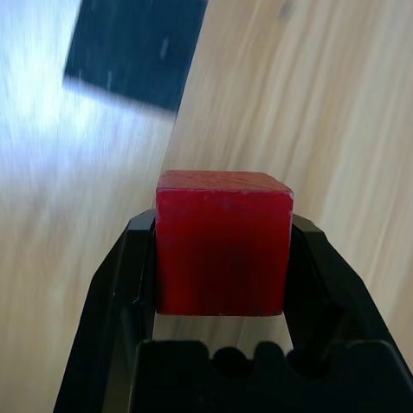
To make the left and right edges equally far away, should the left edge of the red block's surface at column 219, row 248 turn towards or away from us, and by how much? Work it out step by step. Normal (right, down, forward): (0.03, 0.23, -0.97)
Result: turn it away from us by 4 degrees
